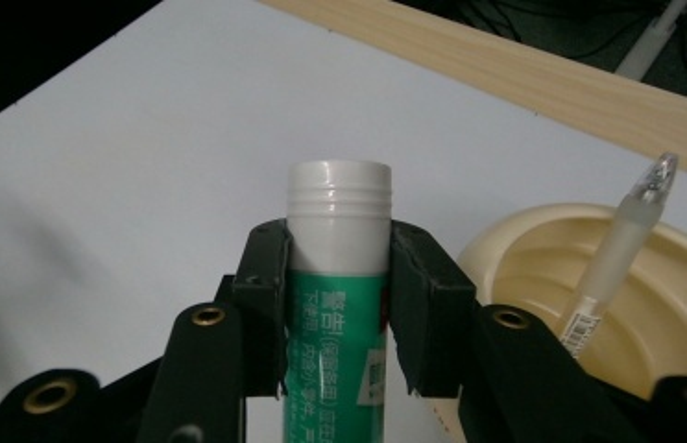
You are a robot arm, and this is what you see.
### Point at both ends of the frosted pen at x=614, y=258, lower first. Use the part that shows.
x=562, y=350 and x=672, y=155

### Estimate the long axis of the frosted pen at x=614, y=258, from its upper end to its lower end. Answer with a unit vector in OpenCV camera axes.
x=-0.26, y=0.91, z=0.31

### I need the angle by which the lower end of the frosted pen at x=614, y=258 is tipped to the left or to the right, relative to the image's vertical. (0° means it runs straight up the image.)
To the left by 29°.

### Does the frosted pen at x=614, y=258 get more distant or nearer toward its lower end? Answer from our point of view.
More distant.

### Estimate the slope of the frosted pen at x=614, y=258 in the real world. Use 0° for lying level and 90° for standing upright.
46°.

